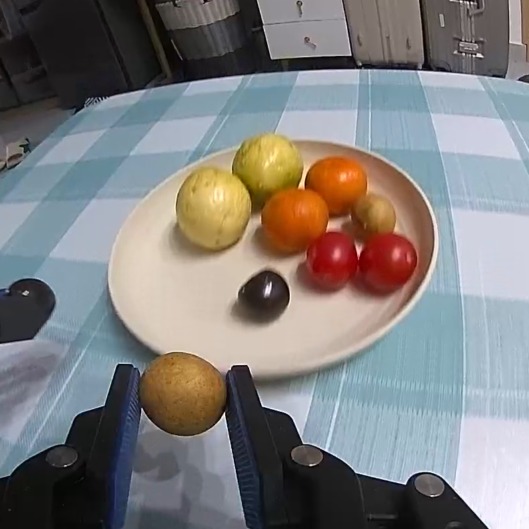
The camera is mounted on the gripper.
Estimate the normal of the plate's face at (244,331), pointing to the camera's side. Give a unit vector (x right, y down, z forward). (-0.15, -0.69, -0.71)
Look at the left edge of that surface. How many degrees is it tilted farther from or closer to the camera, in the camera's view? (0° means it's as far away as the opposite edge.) farther by 13°
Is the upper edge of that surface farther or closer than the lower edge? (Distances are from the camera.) farther
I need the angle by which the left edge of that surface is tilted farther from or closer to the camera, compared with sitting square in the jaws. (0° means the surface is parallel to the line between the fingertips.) farther by 17°
